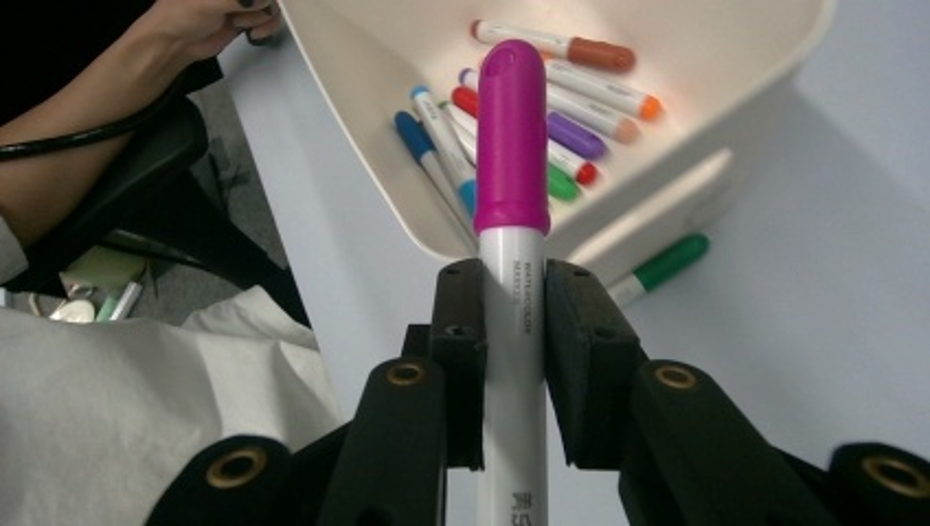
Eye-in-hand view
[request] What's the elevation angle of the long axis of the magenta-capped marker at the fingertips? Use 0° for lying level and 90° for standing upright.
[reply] 8 degrees.
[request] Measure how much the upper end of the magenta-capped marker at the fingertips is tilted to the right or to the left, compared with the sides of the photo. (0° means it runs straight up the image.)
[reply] 0 degrees.
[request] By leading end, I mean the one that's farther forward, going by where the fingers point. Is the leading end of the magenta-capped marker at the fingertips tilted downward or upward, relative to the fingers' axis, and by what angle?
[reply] 63 degrees up.
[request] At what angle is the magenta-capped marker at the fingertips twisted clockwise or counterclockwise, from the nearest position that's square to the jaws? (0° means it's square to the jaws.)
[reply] 1 degree CW.
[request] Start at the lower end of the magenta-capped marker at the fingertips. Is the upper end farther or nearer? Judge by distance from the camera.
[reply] Farther.
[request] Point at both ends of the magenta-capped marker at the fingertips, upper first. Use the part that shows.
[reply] x=512, y=40 and x=513, y=233
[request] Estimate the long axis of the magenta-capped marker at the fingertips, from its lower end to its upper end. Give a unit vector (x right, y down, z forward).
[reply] x=0.01, y=-0.99, z=0.16
